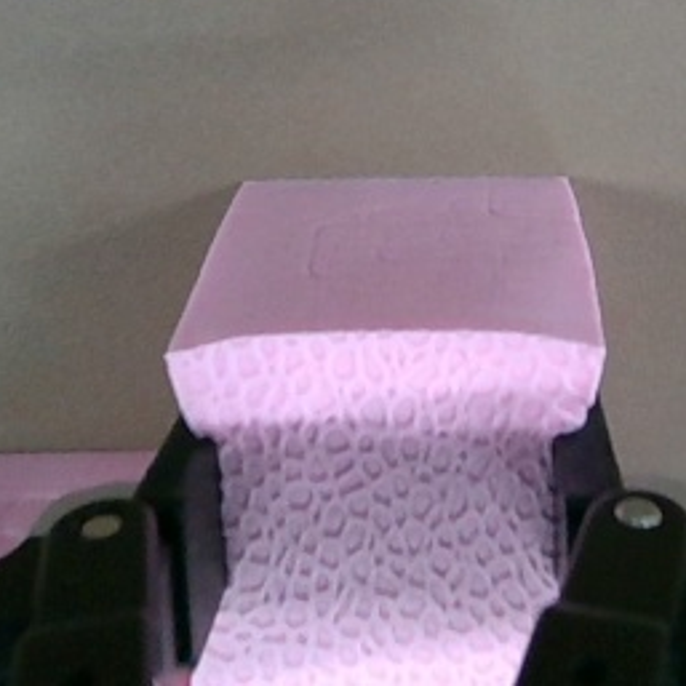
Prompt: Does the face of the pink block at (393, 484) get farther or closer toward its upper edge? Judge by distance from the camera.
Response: closer

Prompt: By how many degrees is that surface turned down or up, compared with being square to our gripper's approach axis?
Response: 2 deg down

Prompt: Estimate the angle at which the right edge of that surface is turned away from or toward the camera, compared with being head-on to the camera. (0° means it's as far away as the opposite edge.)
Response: 3 deg toward the camera

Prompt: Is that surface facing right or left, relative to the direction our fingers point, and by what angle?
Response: 0 deg

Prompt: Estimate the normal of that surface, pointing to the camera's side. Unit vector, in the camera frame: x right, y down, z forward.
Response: x=-0.10, y=0.41, z=-0.91

